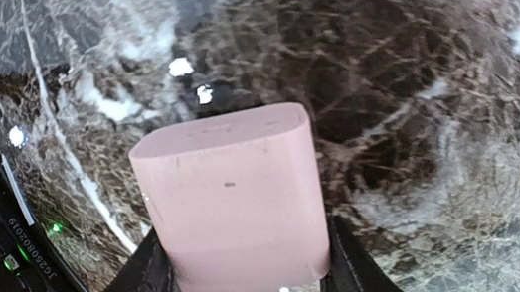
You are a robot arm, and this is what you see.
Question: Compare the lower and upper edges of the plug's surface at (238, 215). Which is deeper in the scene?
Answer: the lower edge

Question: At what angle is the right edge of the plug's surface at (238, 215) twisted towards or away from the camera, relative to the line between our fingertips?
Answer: 3 degrees towards the camera

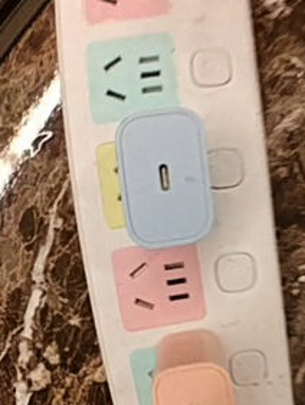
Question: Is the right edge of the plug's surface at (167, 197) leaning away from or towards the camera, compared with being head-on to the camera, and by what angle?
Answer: 2 degrees away from the camera

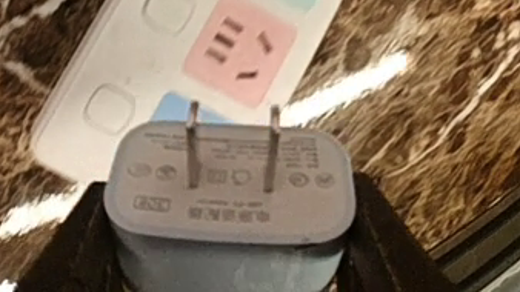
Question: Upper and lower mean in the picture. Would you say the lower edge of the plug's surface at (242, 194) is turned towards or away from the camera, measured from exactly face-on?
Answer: towards the camera

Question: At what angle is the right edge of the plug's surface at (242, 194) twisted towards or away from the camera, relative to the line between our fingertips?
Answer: 3 degrees away from the camera

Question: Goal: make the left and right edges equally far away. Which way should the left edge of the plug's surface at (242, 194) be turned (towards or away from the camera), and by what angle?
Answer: turn it 3 degrees away from the camera

